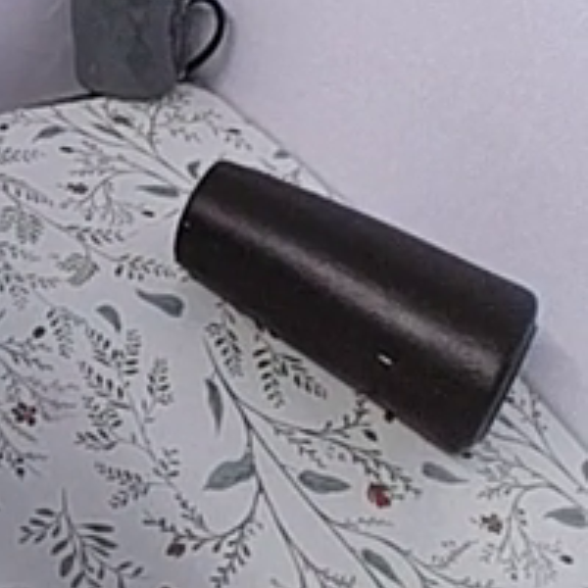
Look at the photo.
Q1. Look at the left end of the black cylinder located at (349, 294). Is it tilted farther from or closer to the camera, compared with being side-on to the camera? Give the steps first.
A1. Ends: left (188, 203); right (507, 392)
Axis, right to left (right, down, forward): (-0.85, -0.46, 0.26)
Result: Farther

